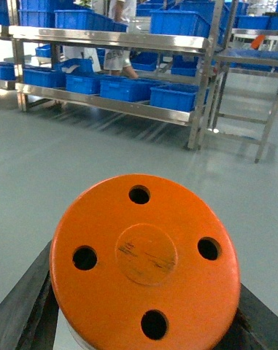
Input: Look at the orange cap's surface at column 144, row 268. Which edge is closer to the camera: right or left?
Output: the left edge
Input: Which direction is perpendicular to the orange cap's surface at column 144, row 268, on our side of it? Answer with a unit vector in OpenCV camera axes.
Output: [0.14, -0.37, -0.92]
